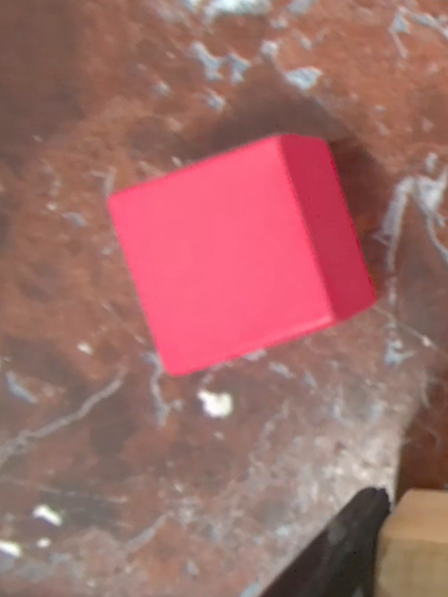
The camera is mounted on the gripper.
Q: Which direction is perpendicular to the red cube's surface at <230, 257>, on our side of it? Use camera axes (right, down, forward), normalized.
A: [-0.60, 0.20, -0.78]
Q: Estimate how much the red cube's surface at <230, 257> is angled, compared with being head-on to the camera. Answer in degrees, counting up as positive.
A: -10
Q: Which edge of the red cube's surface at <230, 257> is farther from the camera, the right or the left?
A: Left
